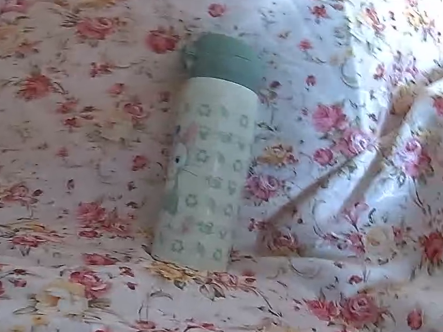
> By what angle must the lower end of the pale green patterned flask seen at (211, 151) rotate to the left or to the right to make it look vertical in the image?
Turn it 9° to the right.
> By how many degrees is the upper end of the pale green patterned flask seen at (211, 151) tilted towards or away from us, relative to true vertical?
17° away from us.
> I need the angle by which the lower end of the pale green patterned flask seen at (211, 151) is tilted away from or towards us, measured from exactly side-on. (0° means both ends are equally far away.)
7° towards us.
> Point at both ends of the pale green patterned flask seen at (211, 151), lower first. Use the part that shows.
(189, 269) and (224, 34)
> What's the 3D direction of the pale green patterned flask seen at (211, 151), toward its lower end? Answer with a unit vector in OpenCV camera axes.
x=-0.19, y=0.98, z=-0.09
